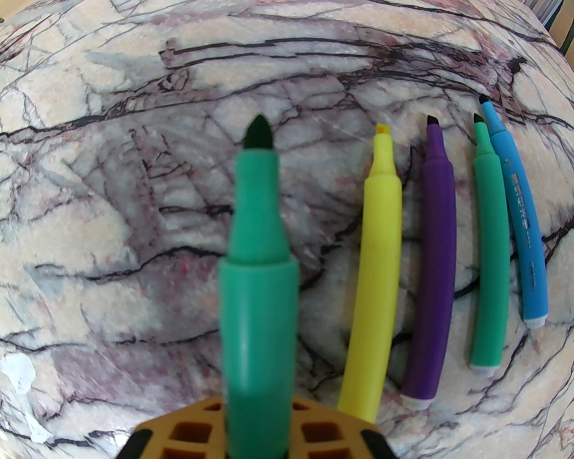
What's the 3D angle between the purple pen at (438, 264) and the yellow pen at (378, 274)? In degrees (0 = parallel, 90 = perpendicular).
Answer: 2 deg
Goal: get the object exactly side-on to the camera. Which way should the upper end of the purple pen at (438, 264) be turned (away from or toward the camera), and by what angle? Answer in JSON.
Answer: {"turn": "toward", "degrees": 11}
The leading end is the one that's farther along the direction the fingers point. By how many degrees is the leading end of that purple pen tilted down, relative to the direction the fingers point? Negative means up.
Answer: -52
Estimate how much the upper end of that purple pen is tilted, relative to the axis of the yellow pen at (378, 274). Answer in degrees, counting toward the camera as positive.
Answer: -2
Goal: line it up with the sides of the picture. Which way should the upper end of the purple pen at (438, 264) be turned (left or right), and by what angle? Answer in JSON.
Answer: {"turn": "left", "degrees": 4}
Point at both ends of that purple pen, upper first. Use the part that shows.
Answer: (431, 115) and (413, 409)
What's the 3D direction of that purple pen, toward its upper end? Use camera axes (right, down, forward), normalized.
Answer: x=0.13, y=-0.97, z=0.21
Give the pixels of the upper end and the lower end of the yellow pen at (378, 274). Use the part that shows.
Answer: (379, 123) and (354, 420)
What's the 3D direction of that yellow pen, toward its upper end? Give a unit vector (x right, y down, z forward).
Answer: x=0.11, y=-0.97, z=0.20
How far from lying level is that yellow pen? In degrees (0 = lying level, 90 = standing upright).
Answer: 0 deg
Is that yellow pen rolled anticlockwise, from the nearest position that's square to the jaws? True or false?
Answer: false
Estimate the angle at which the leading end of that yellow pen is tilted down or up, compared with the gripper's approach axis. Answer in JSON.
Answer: {"direction": "up", "degrees": 52}
